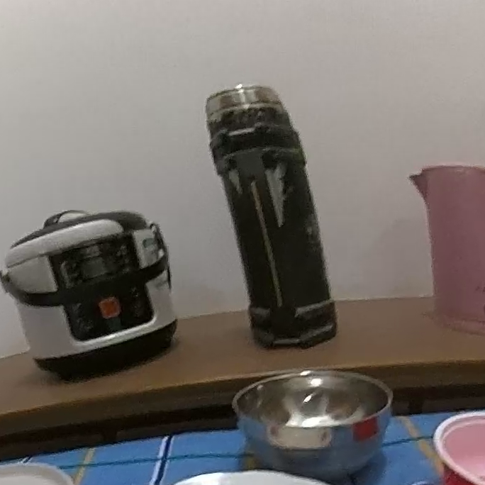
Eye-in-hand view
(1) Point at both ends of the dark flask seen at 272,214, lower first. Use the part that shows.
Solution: 299,348 and 231,86
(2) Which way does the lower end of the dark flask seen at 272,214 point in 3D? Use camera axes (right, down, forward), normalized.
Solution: (0.20, 0.98, 0.02)
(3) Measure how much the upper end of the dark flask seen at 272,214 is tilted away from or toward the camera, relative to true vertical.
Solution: 0°
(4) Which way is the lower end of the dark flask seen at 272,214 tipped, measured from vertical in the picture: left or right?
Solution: right
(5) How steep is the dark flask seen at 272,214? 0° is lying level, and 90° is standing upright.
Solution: 87°
